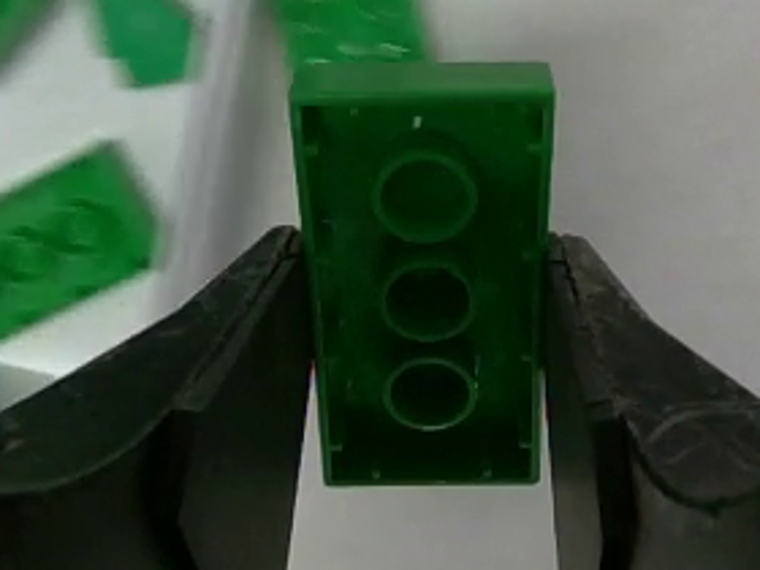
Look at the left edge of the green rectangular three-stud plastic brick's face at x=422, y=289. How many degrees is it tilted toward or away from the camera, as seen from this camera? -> 0°
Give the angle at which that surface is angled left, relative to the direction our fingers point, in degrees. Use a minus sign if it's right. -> -3
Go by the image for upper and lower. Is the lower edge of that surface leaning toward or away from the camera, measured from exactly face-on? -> Away
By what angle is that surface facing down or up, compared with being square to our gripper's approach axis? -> 24° up
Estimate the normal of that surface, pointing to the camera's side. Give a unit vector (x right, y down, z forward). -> [-0.04, 0.57, -0.82]
